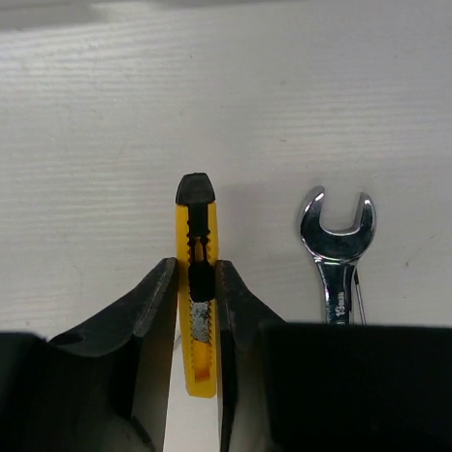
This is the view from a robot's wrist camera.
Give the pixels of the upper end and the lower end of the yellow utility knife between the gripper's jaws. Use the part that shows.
(x=196, y=173) and (x=199, y=397)
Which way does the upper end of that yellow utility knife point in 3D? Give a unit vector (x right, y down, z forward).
x=0.01, y=-0.97, z=-0.23
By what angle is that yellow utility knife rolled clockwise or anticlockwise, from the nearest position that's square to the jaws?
anticlockwise by 1 degree
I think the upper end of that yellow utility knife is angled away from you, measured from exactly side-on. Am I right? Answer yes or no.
no
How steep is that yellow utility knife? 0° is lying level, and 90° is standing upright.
1 degree
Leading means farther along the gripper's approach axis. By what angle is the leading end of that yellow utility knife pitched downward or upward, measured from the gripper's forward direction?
upward by 53 degrees
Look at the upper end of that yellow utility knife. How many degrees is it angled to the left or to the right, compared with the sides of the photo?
to the left by 1 degree
